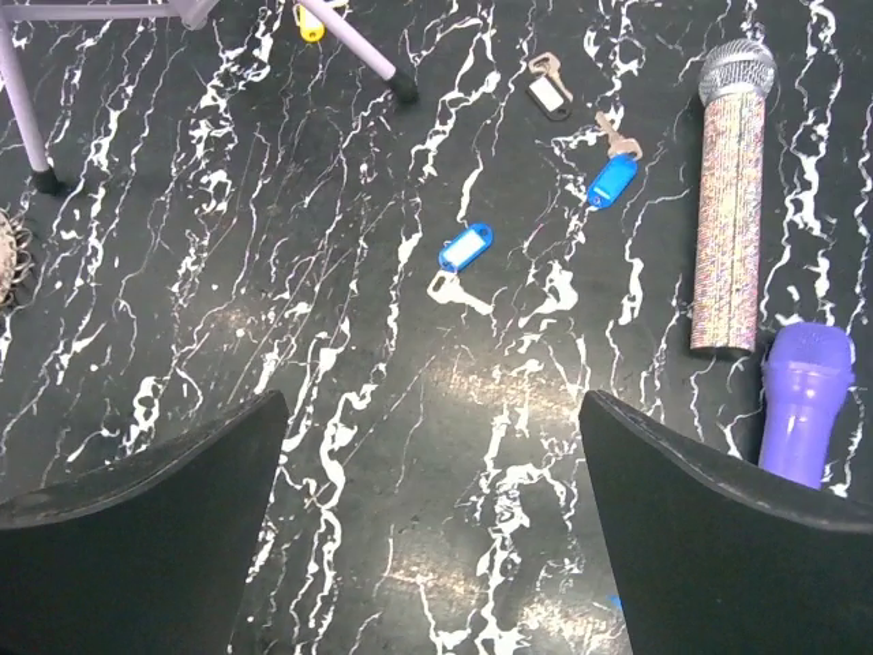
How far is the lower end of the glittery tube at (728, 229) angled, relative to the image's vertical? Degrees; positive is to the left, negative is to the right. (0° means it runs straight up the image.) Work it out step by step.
Ends: lower (721, 355); upper (734, 93)
Result: 3
